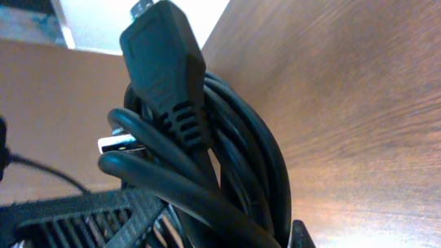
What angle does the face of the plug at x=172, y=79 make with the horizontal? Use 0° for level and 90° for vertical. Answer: 51°
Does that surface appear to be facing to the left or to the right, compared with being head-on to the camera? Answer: To the left
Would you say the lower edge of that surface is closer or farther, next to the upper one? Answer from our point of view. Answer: Closer
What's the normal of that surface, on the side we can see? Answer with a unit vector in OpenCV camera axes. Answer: (-0.33, -0.24, -0.91)
